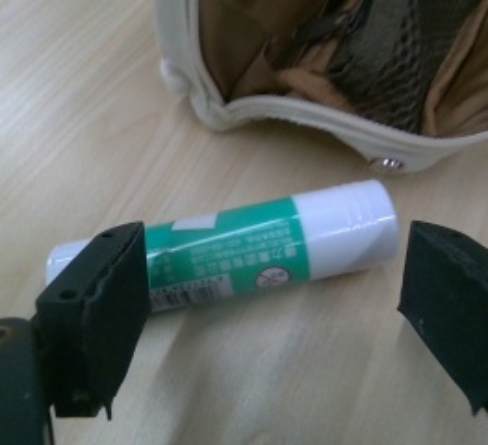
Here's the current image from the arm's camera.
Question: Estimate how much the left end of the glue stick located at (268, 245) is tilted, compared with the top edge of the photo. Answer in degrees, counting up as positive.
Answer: -13

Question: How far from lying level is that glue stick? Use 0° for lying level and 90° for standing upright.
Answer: 3°.

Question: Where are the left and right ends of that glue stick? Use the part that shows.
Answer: (145, 274) and (395, 216)

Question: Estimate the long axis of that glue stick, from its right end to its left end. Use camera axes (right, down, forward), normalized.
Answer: x=-0.97, y=0.23, z=0.03

